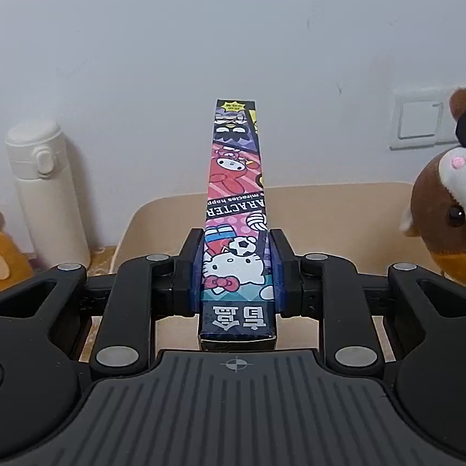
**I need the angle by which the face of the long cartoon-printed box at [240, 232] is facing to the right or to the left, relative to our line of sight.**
3 deg right.

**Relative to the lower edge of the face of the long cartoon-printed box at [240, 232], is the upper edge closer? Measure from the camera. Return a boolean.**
False

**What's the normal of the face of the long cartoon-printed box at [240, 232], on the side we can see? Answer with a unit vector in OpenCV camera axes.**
(0.02, -0.74, -0.67)

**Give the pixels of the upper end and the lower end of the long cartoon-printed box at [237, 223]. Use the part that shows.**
[241, 100] and [232, 346]

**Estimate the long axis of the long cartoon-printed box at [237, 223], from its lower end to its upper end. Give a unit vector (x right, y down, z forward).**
(0.03, -0.67, 0.74)

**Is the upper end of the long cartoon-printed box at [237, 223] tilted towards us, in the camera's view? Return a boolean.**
False

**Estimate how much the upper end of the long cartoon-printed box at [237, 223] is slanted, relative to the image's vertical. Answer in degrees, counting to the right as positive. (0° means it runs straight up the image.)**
2

